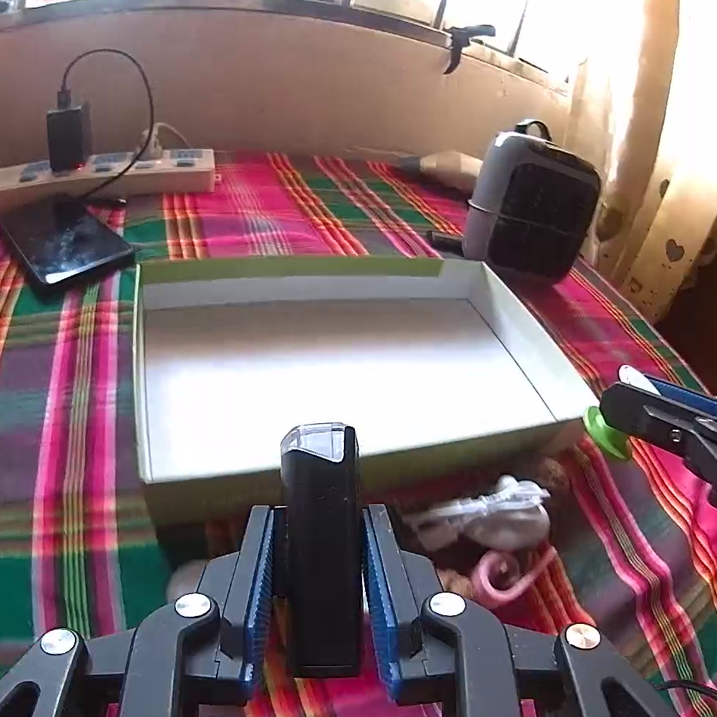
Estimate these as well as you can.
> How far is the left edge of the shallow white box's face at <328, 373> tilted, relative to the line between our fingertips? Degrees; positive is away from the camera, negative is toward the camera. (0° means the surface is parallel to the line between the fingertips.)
-9
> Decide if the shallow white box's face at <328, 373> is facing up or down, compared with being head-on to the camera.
up
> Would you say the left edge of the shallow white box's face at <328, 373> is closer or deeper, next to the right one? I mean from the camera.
closer
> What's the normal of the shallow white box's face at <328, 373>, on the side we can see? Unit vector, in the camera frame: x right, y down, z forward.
x=0.24, y=-0.72, z=-0.65
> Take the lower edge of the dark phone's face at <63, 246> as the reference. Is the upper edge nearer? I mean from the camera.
no
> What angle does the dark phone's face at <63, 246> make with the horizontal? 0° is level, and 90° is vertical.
1 deg
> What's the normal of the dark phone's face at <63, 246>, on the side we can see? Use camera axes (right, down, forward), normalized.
x=0.24, y=-0.72, z=-0.65
